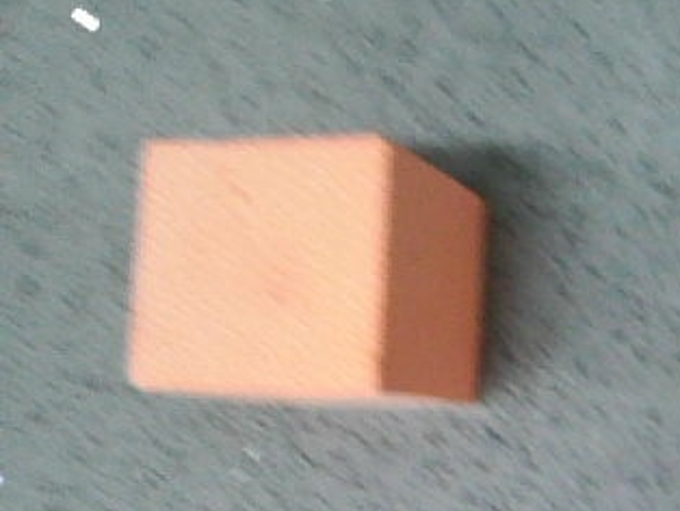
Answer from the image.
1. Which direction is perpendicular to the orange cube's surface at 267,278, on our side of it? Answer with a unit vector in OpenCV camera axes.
[-0.45, -0.20, -0.87]
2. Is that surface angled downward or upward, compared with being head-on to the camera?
Upward.
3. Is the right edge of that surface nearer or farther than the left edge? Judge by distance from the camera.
Nearer.
